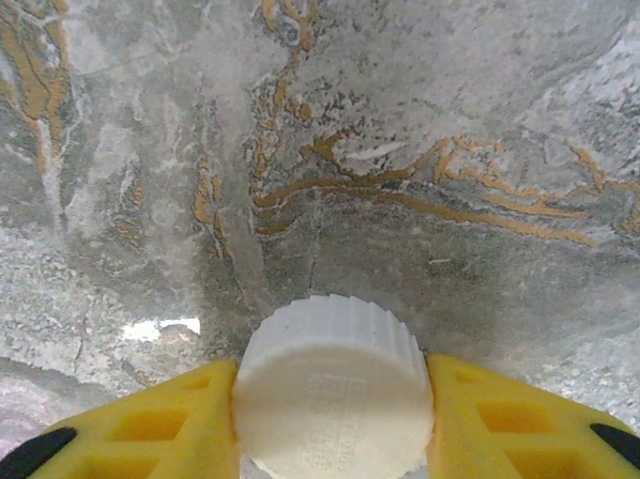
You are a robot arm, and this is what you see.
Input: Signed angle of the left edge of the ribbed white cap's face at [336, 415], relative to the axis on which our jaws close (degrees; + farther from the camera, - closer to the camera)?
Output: 2
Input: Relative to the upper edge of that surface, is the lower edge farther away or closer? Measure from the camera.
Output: farther away
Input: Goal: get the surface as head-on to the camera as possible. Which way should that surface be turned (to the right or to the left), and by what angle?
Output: turn it to the right by 2°
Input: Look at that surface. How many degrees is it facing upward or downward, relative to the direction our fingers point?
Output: upward by 5°
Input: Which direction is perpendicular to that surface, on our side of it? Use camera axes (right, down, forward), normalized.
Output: [-0.06, 0.38, -0.92]
